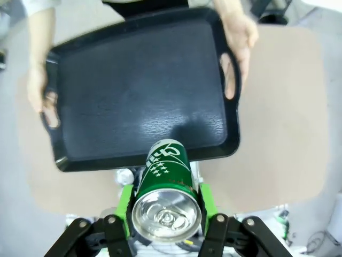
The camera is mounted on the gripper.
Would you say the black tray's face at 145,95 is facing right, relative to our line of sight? No
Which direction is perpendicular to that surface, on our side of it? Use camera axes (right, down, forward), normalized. (-0.15, 0.11, -0.98)
